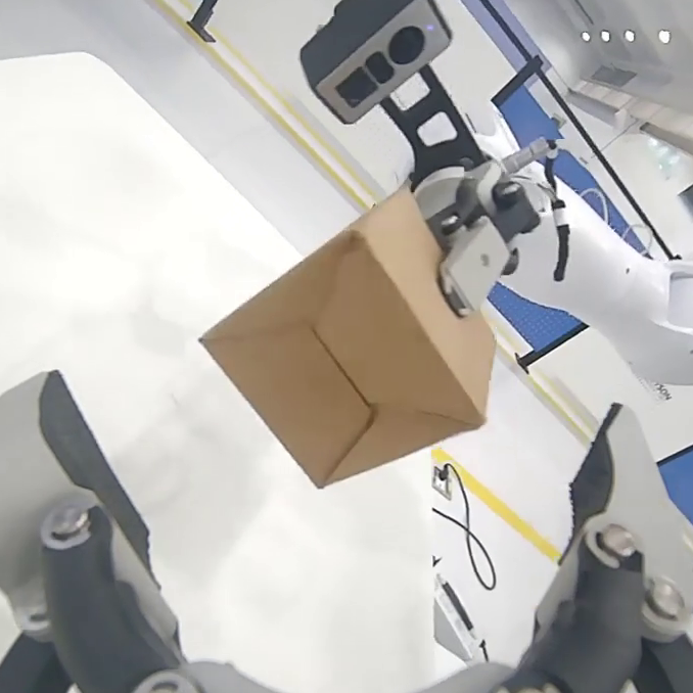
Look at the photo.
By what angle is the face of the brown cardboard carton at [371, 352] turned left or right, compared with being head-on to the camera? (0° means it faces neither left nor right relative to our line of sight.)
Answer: 26 degrees left
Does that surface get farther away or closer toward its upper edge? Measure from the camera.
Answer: Closer
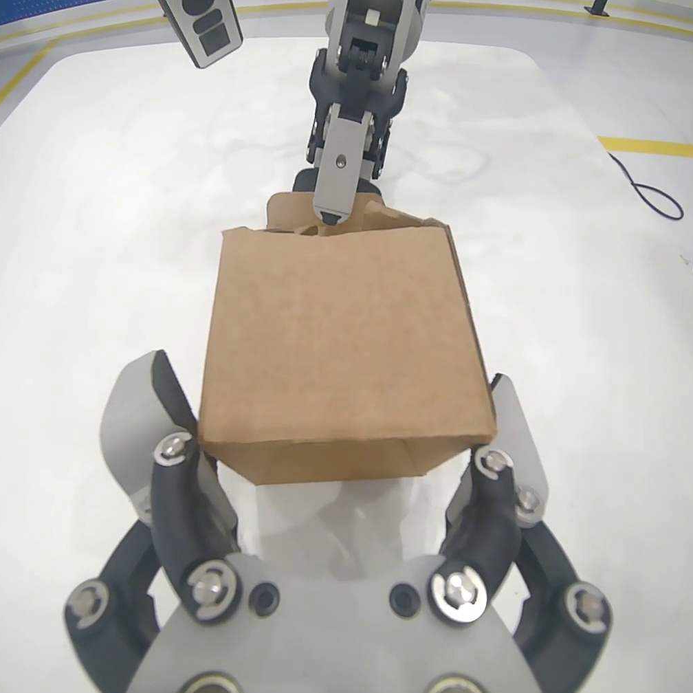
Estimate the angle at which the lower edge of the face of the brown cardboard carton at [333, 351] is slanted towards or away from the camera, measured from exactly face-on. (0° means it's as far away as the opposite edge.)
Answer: 32 degrees towards
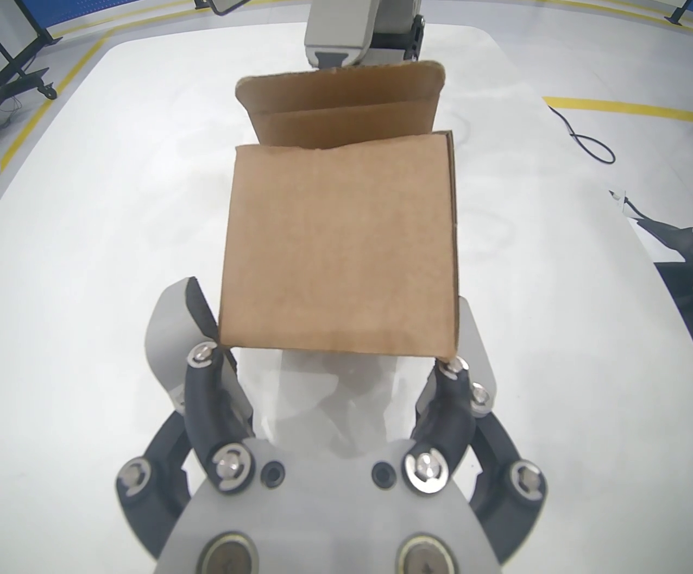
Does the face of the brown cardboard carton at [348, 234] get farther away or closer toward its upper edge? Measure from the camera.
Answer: Farther away
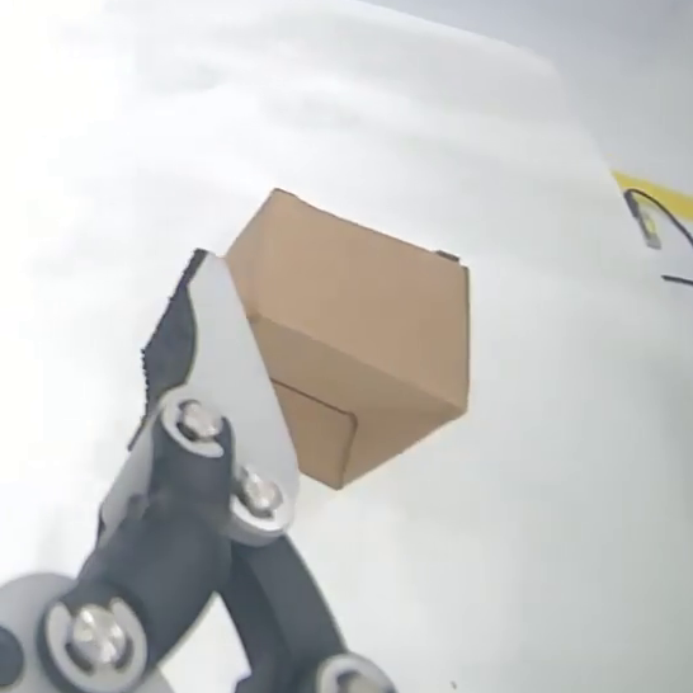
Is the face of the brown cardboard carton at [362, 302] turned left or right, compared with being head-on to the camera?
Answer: Right
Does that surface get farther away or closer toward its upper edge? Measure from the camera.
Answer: Farther away
